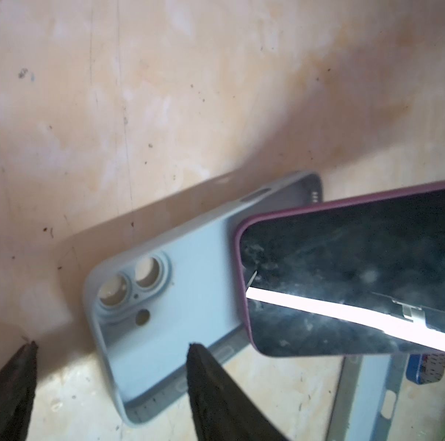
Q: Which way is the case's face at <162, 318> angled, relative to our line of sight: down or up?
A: Down
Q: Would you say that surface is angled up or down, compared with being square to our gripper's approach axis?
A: Up
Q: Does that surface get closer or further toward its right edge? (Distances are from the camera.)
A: Further
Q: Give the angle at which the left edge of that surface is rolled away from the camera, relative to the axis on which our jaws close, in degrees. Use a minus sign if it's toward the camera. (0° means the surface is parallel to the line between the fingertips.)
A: -21
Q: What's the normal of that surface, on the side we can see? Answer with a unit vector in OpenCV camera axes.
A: x=0.71, y=0.08, z=-0.70
